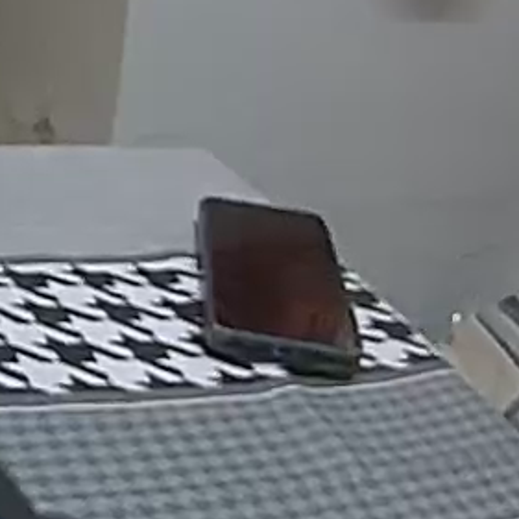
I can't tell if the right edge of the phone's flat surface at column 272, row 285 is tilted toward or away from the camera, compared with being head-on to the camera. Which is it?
away
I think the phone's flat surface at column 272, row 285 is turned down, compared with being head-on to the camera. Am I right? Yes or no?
no
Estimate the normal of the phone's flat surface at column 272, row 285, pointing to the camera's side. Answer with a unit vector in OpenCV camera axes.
(0.21, -0.90, -0.39)
